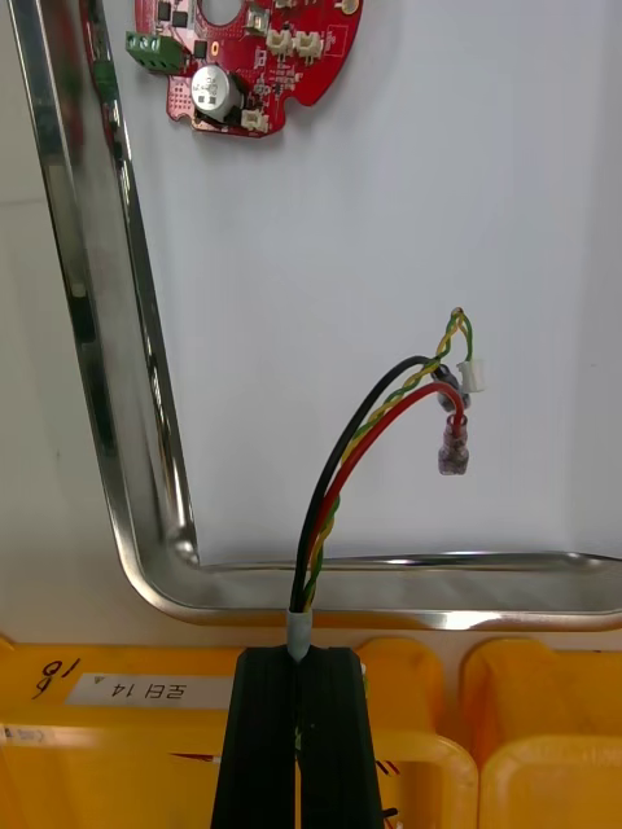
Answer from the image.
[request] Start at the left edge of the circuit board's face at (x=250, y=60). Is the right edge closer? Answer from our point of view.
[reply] Yes.
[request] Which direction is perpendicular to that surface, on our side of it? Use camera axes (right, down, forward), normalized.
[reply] (-0.28, 0.26, -0.92)
